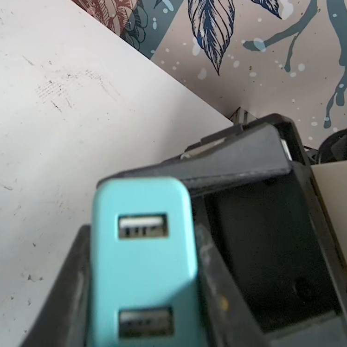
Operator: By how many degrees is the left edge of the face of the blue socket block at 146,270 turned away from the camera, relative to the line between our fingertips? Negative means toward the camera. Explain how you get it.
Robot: Normal (right, down, forward): [0.12, -0.17, -0.98]
Line between the fingertips: [0.99, -0.02, 0.11]
Result: -1
